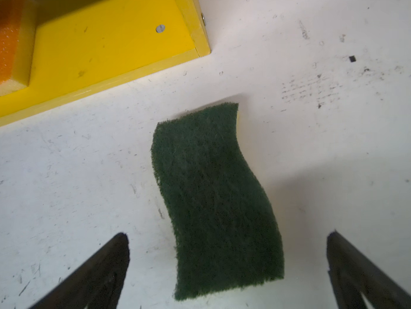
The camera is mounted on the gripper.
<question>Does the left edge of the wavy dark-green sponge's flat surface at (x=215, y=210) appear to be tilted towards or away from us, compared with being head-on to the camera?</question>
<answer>Away from us</answer>
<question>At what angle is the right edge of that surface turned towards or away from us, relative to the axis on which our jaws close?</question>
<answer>Towards us by 11 deg</answer>
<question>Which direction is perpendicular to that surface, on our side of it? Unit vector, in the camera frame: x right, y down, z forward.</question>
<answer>[-0.30, -0.19, -0.94]</answer>
